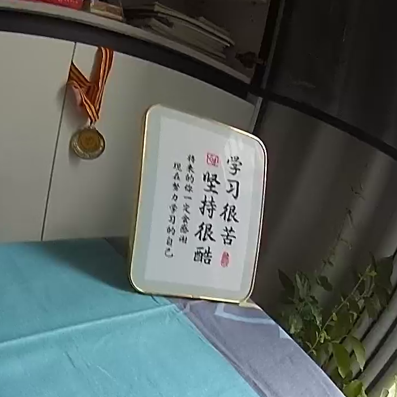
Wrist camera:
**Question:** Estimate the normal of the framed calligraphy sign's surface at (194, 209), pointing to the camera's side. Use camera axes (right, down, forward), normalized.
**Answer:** x=0.52, y=-0.07, z=-0.85

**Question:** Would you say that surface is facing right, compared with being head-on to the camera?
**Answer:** Yep.

